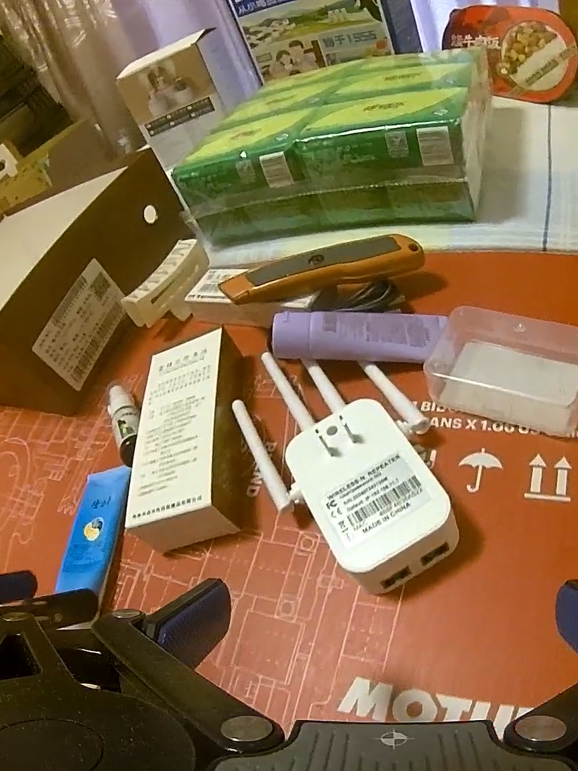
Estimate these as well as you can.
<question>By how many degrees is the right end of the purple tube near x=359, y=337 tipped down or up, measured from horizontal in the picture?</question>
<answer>down by 2 degrees</answer>
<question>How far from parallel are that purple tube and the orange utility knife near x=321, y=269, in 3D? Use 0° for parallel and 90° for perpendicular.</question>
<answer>18 degrees</answer>
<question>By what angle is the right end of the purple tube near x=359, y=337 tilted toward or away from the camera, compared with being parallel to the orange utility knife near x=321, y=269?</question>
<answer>away by 11 degrees</answer>
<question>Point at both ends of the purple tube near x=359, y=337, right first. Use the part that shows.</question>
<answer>x=446, y=342 and x=271, y=336</answer>
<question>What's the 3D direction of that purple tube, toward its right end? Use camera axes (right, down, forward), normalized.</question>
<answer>[1.00, 0.01, -0.01]</answer>
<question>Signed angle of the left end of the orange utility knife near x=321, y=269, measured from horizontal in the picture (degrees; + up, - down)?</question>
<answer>-13</answer>
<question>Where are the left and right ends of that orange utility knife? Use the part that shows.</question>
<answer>x=221, y=295 and x=423, y=249</answer>
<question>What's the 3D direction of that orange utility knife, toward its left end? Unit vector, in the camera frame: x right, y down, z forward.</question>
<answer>[-0.95, 0.20, 0.23]</answer>
